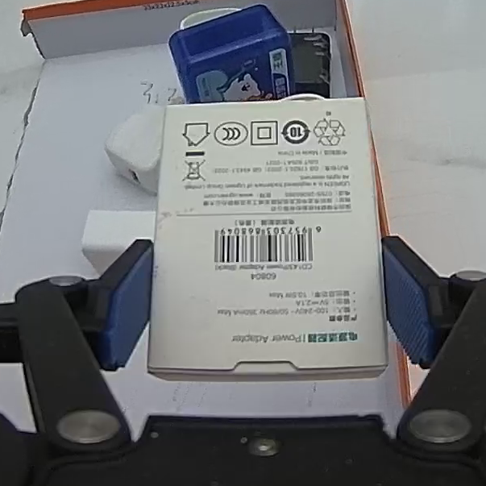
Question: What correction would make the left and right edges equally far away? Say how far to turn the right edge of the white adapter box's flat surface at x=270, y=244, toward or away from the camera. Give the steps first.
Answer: Normal (right, down, forward): x=-0.08, y=-0.32, z=-0.94
Result: turn it away from the camera by 3°

